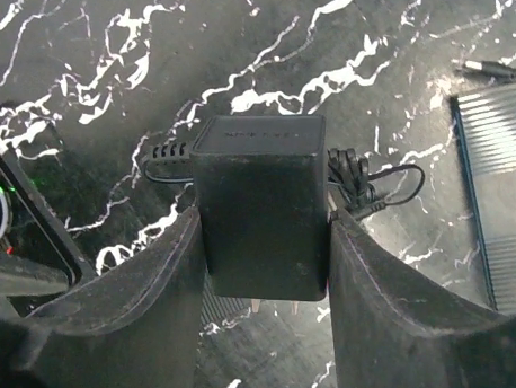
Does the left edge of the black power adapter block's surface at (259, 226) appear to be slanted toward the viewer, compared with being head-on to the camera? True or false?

False

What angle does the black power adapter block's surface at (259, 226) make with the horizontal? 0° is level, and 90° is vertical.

23 degrees

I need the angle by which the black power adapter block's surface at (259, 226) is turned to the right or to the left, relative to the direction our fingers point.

11 degrees left

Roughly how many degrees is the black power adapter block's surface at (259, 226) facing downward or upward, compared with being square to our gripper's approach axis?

24 degrees up

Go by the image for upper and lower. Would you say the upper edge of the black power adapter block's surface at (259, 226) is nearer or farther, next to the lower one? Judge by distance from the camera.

Nearer

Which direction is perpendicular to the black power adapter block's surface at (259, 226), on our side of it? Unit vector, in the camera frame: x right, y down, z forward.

[-0.19, 0.50, -0.84]

